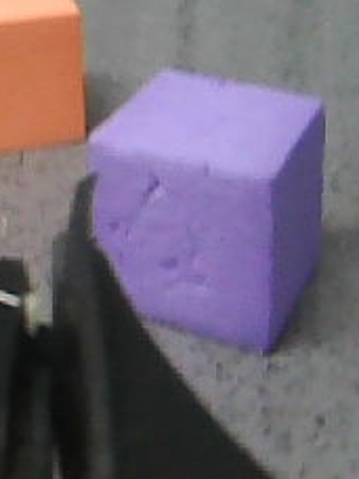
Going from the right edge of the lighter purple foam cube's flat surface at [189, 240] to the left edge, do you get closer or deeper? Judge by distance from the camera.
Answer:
deeper
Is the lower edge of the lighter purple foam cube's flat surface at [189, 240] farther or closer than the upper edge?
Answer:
farther
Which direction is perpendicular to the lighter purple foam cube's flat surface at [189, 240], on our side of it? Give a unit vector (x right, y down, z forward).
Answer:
x=-0.39, y=0.49, z=-0.78
